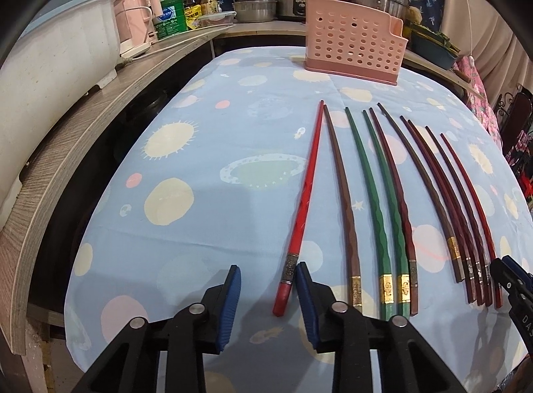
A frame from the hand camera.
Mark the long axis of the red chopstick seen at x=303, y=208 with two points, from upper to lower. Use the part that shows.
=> x=321, y=100 and x=277, y=316
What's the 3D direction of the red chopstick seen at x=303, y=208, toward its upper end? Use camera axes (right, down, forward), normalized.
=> (0.26, -0.80, 0.55)
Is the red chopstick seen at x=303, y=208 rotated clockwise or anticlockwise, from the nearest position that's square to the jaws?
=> Clockwise
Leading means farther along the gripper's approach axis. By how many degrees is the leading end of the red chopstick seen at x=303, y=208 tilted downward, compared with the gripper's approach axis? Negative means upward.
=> -46
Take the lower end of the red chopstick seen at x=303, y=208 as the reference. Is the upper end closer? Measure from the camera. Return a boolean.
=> False
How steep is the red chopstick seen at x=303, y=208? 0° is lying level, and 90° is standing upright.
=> 0°
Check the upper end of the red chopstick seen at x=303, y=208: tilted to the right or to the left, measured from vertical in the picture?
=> Right
